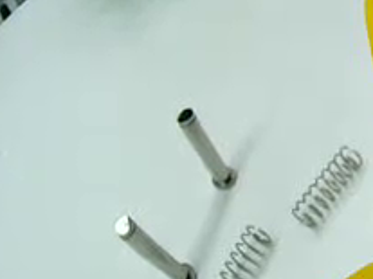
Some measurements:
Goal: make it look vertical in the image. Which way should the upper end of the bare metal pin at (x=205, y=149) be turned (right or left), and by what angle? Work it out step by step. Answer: Ends: upper (x=182, y=110); lower (x=230, y=186)
Result: turn it right by 32 degrees
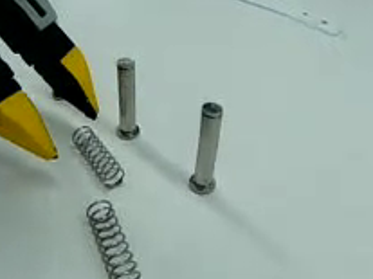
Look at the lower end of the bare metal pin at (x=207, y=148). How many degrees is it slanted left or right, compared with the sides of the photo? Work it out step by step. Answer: Ends: lower (x=201, y=194); upper (x=212, y=103)
Result: left by 7 degrees
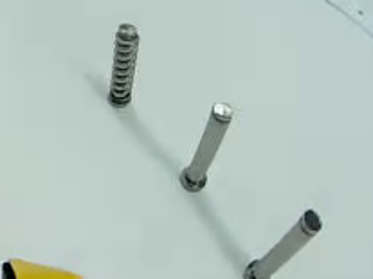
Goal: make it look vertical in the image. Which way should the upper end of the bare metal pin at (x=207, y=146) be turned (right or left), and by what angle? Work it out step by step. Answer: Ends: upper (x=225, y=103); lower (x=187, y=189)
Result: turn it left by 24 degrees
